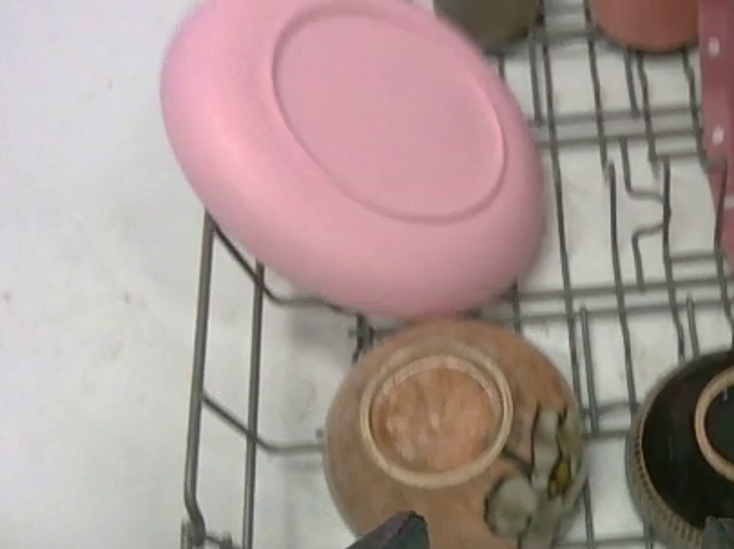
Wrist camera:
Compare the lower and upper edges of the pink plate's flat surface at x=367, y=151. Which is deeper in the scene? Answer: Upper.
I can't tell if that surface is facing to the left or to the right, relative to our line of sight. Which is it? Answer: Right.
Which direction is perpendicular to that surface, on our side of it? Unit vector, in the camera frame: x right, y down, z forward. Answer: (0.26, -0.40, -0.88)
